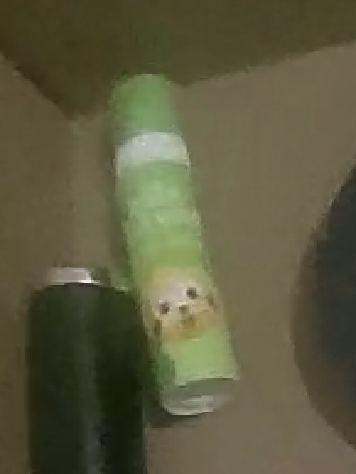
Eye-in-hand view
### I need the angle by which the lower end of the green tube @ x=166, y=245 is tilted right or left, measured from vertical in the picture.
12° right

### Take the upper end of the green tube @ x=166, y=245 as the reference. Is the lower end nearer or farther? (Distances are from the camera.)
nearer

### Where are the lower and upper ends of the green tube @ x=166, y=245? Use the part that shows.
x=206, y=412 and x=136, y=75

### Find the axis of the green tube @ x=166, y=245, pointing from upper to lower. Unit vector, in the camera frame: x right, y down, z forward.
(0.19, 0.86, -0.48)

